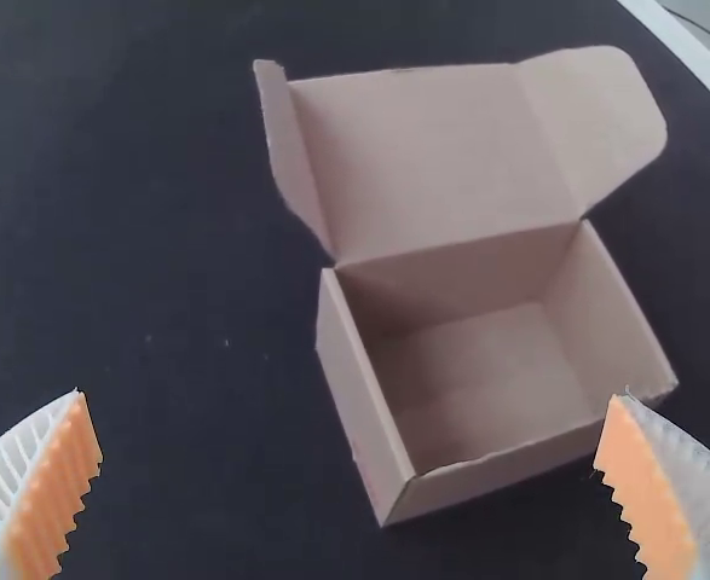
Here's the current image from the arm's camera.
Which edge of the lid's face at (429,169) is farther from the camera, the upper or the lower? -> Upper
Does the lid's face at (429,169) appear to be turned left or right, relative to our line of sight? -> Right
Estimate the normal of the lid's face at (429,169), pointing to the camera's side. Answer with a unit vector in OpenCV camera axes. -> x=0.19, y=-0.34, z=-0.92
